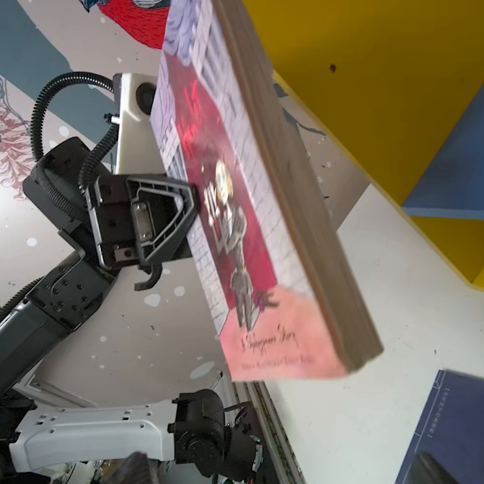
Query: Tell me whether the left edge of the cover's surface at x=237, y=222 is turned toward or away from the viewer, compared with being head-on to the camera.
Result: away
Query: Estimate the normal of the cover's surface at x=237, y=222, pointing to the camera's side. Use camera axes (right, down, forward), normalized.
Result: x=-0.88, y=0.18, z=-0.45
